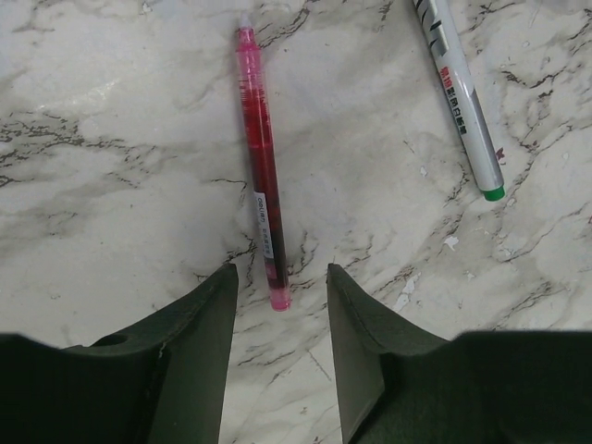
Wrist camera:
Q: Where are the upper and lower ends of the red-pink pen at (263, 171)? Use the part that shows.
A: (242, 14) and (282, 310)
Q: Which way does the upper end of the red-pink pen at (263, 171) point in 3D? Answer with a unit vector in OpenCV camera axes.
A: [-0.10, -0.91, -0.39]
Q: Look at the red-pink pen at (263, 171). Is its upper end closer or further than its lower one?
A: closer
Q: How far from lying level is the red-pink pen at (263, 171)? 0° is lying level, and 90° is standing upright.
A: 2 deg
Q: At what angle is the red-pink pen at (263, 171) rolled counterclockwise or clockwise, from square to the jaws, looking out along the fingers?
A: 6 deg counterclockwise
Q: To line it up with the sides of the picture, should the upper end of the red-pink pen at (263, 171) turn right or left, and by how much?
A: turn it 8 deg right
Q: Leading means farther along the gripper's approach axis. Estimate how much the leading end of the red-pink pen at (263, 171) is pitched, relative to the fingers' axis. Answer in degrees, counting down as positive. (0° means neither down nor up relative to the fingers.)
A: -64
